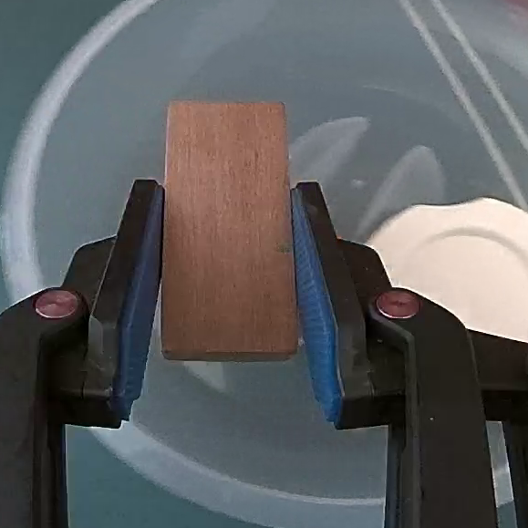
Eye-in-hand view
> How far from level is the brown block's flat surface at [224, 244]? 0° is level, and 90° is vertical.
12 degrees
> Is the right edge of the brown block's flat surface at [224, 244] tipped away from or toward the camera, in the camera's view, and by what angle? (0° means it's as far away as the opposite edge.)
toward the camera by 3 degrees
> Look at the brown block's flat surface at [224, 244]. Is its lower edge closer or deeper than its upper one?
closer
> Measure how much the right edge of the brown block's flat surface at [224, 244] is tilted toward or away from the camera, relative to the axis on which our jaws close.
toward the camera by 4 degrees
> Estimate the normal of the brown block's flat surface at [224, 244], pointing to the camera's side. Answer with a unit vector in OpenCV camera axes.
[0.01, -0.25, -0.97]
